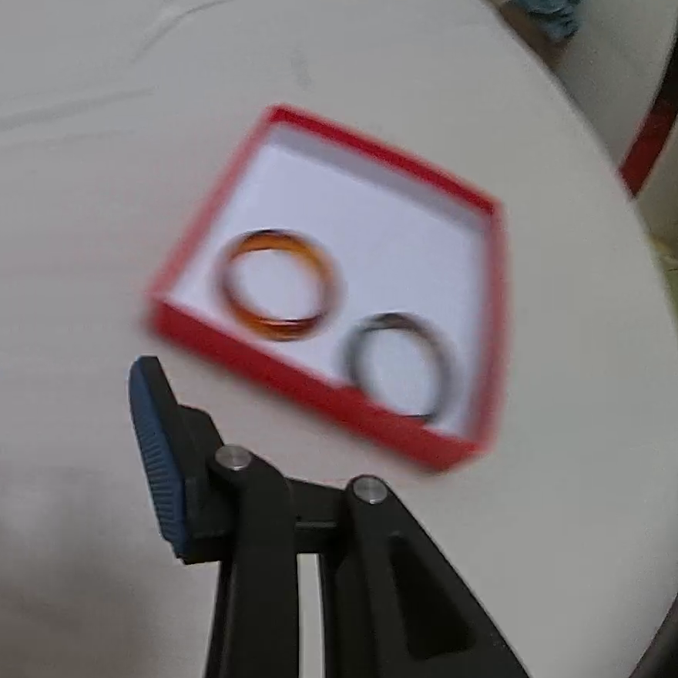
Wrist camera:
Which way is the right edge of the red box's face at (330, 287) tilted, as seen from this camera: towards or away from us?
away from us
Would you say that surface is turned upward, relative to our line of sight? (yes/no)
yes
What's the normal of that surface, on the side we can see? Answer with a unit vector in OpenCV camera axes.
(0.37, -0.48, -0.80)
